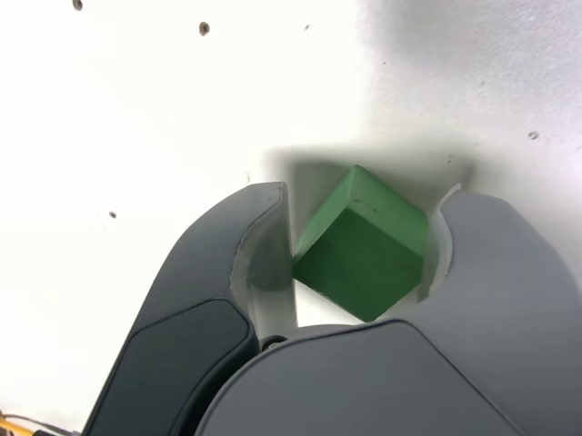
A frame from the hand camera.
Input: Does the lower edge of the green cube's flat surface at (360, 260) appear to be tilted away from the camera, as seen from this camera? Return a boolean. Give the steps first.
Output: Normal (right, down, forward): x=-0.21, y=0.37, z=-0.91
Result: True
